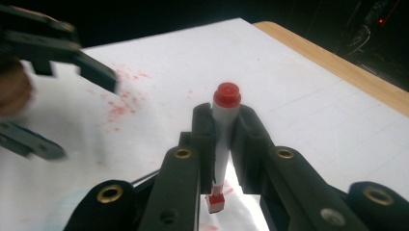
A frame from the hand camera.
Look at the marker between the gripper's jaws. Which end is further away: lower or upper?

Lower.

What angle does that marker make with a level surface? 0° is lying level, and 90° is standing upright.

83 deg.

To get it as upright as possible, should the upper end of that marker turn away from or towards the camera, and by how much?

Turn it 7 deg towards the camera.

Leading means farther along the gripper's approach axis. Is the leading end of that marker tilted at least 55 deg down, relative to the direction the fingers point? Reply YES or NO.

YES

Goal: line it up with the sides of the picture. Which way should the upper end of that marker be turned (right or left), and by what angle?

Turn it 6 deg left.

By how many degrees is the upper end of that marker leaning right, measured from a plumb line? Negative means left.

-3

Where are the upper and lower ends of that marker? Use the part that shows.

[228, 82] and [216, 213]

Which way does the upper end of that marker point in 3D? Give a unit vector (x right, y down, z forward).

x=0.01, y=-0.78, z=-0.62

